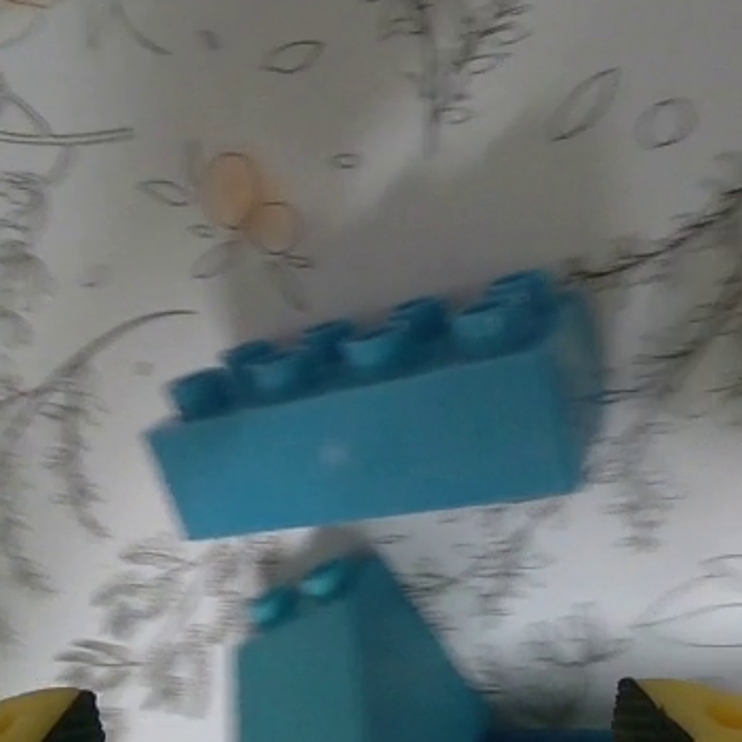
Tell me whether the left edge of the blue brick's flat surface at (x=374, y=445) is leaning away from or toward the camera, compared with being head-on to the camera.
away
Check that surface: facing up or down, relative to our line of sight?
down
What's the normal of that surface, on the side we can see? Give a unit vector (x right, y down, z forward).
x=-0.36, y=0.32, z=-0.88
